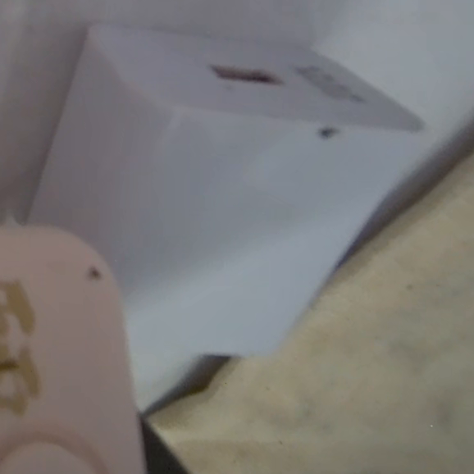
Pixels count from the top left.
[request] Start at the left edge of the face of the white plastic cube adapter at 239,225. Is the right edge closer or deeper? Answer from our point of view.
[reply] Deeper.
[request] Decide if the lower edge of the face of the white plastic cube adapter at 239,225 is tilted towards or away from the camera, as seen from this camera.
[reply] Away from the camera.
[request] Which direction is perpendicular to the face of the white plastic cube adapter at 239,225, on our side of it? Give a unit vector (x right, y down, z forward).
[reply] x=0.49, y=0.64, z=-0.59
